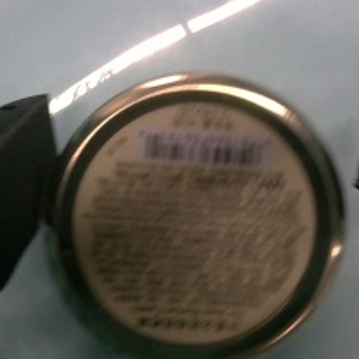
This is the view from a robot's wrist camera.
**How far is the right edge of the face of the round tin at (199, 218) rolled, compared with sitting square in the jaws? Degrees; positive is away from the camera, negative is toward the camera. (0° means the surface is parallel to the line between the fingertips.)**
2

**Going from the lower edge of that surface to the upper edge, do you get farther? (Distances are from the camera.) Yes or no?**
No

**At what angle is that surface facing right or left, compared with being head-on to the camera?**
Right by 4 deg

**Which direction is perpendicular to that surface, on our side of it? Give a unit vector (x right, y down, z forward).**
(0.02, 0.09, -1.00)

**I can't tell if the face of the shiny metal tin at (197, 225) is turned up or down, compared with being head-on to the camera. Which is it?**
Down

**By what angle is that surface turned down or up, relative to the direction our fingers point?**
Up by 17 deg

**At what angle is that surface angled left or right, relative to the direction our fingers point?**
Right by 2 deg

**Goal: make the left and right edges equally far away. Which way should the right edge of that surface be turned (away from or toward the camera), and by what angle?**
Turn it toward the camera by 4 deg

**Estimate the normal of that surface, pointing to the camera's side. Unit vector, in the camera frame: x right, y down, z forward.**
(0.02, 0.09, -1.00)

